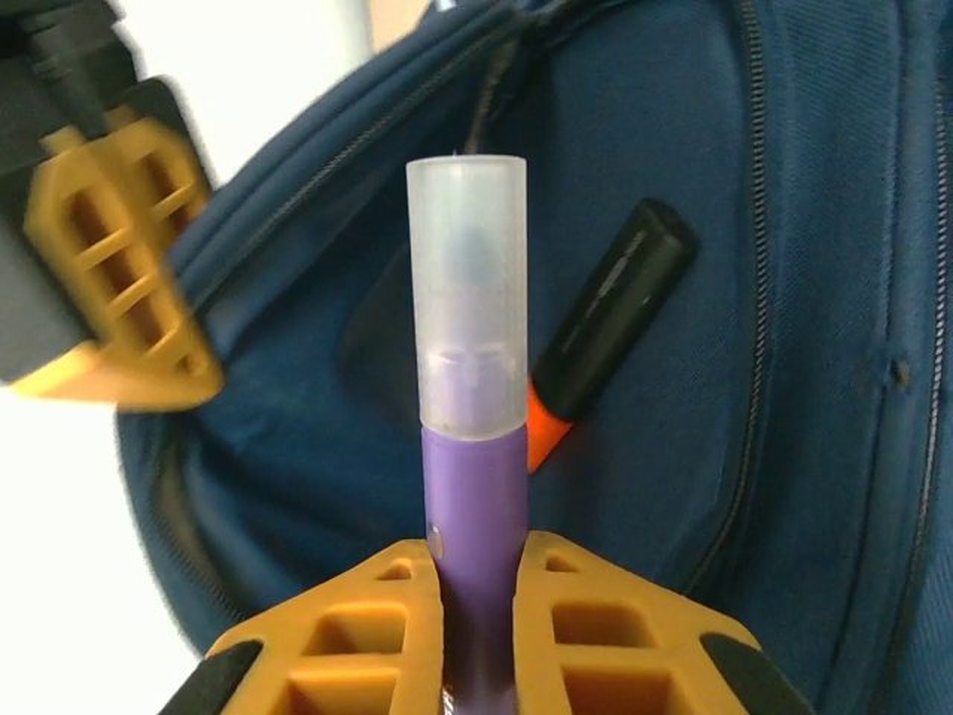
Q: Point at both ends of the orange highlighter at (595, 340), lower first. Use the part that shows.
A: (517, 462) and (677, 210)
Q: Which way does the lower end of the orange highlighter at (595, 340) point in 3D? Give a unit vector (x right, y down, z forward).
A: x=-0.34, y=0.72, z=0.61
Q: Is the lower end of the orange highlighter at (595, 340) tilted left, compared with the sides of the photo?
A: yes
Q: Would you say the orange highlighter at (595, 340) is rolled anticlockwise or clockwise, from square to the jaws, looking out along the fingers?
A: clockwise
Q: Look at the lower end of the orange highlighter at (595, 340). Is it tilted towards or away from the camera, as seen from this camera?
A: away
